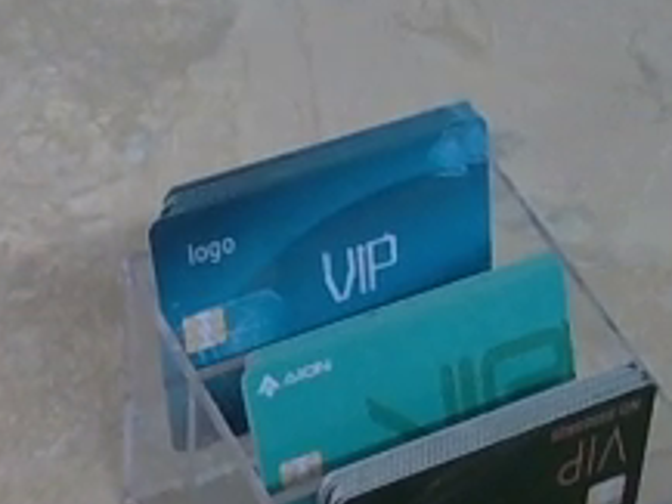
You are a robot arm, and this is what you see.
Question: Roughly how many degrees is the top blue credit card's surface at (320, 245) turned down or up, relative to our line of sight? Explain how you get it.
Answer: Normal (right, down, forward): x=0.60, y=0.09, z=-0.80
Result: 6° down

